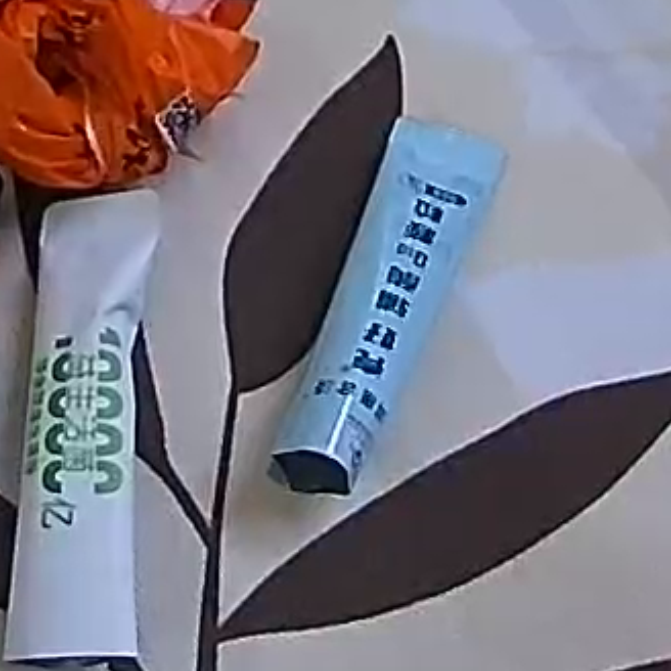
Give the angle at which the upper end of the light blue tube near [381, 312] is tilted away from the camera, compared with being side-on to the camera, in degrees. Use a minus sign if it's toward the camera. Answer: 39
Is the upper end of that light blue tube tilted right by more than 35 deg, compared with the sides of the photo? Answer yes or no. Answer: No
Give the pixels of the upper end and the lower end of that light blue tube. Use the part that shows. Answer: [452, 127] and [303, 493]
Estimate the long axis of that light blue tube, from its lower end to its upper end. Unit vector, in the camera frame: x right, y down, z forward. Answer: x=0.29, y=-0.75, z=0.59
